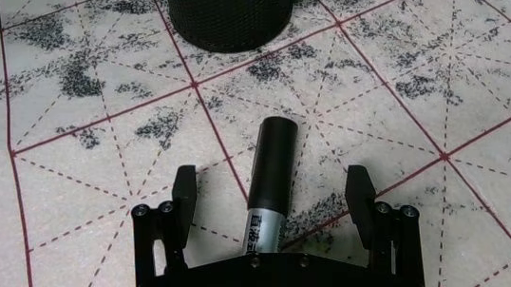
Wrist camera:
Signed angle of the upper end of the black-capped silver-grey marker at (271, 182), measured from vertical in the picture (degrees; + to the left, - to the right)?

-7

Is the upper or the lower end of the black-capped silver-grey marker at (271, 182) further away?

upper

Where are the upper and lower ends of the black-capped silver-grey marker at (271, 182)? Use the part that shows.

(279, 117) and (262, 255)

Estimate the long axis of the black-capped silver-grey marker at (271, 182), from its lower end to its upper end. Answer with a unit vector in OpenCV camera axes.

(0.15, -0.93, 0.34)

